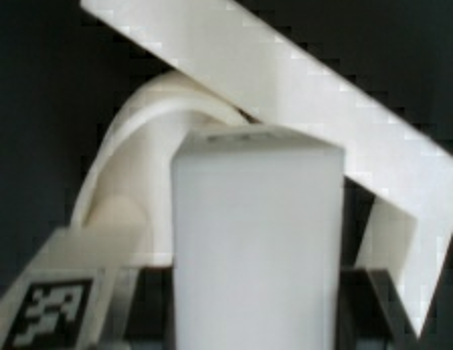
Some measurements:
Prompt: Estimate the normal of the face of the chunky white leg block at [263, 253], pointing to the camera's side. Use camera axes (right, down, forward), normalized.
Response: (0.05, 0.30, -0.95)

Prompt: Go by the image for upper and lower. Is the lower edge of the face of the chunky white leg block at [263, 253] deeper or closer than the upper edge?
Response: Deeper

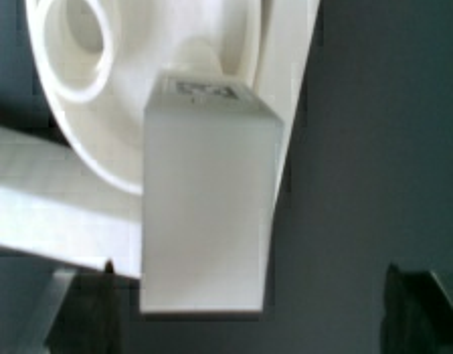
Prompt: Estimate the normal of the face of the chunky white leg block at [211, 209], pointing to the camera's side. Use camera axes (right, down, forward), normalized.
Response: (0.09, 0.47, -0.88)

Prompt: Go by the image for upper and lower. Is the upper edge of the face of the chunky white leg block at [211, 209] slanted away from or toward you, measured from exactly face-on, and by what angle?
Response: 31° toward me

